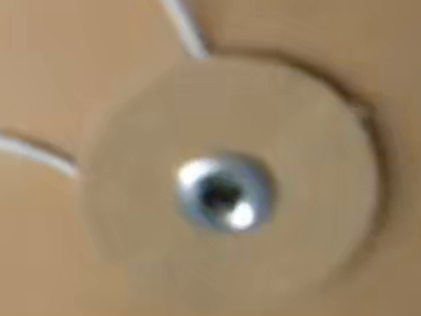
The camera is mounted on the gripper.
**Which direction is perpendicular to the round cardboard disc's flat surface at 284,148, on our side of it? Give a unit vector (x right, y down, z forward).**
[-0.01, 0.52, -0.85]

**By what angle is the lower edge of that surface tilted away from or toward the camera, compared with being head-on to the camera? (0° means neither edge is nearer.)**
Away from the camera by 31 degrees

